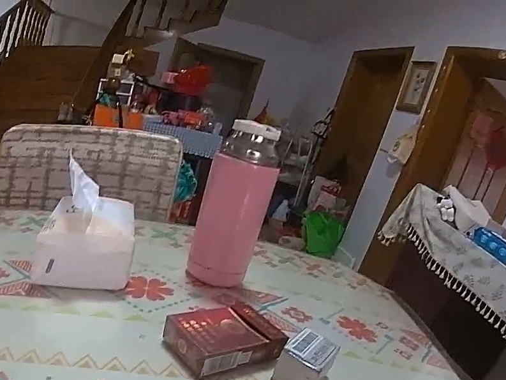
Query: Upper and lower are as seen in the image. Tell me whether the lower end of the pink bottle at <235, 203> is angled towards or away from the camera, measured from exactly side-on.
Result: away
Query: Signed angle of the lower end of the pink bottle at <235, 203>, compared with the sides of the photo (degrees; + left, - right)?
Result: 18
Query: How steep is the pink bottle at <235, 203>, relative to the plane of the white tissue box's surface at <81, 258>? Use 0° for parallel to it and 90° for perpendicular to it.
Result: 3 deg
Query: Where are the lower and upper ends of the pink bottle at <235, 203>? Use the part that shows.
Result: <209, 286> and <261, 123>
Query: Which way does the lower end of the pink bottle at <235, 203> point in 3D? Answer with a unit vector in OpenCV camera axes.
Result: x=-0.30, y=0.94, z=0.12
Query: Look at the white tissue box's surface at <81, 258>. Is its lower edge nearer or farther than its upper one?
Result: farther
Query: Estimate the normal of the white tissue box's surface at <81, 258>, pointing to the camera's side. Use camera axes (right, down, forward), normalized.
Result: x=0.29, y=0.16, z=-0.94
